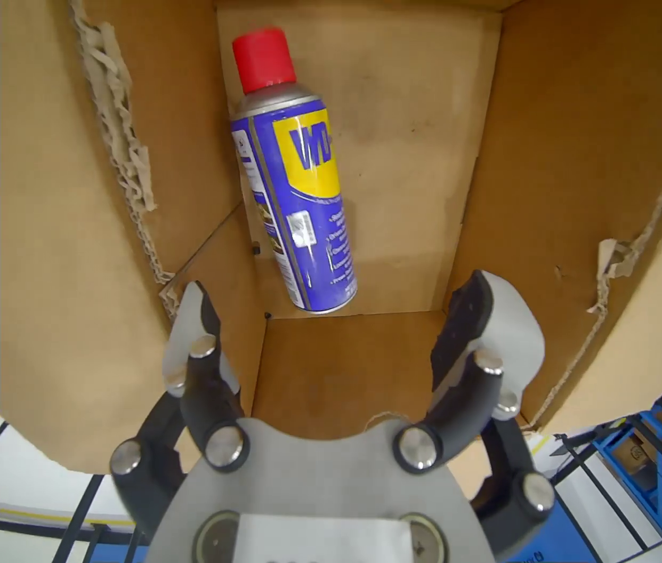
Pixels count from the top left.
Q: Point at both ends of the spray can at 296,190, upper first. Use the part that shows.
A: 258,30 and 326,313
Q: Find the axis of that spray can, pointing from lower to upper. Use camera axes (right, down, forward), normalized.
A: (-0.18, -0.84, -0.51)
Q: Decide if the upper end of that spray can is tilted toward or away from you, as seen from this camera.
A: toward
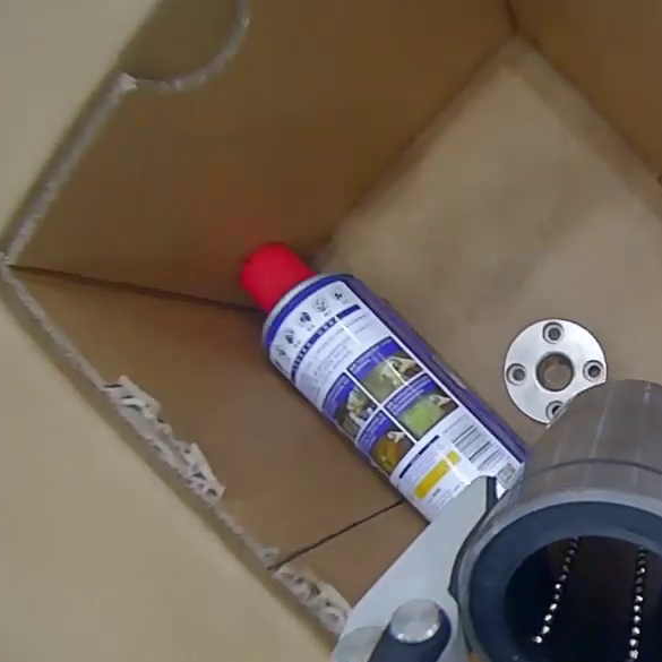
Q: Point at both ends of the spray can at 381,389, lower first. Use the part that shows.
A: 487,505 and 255,250
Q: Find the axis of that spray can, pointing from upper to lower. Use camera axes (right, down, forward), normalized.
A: (0.58, 0.68, -0.44)
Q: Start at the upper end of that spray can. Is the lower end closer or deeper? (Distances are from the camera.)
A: closer
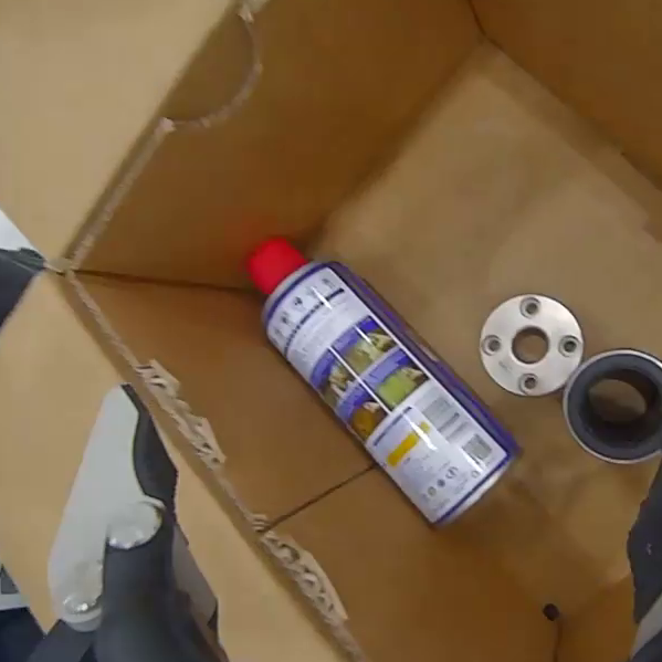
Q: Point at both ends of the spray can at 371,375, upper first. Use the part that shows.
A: 258,249 and 480,497
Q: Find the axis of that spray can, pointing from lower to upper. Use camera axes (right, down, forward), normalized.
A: (-0.61, -0.69, 0.38)
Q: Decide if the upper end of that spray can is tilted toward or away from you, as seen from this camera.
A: away
